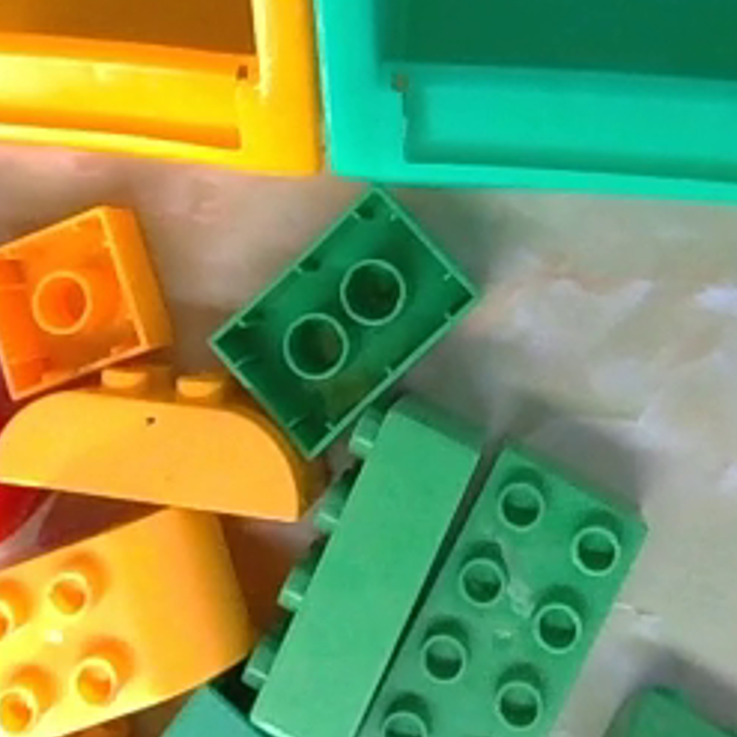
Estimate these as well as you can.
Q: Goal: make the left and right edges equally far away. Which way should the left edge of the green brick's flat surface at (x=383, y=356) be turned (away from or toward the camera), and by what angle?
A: Turn it toward the camera by 5°.
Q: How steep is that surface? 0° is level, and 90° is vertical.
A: 5°.
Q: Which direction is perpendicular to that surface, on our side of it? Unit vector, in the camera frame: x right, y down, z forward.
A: (-0.10, 0.02, -0.99)
